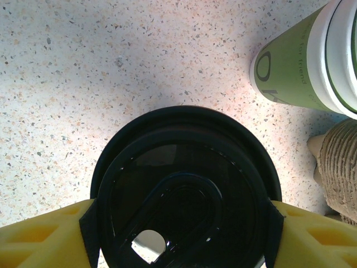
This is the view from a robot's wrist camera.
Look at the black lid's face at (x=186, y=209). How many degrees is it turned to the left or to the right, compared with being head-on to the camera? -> Left by 1°
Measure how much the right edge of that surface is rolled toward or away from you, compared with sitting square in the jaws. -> Toward by 2°
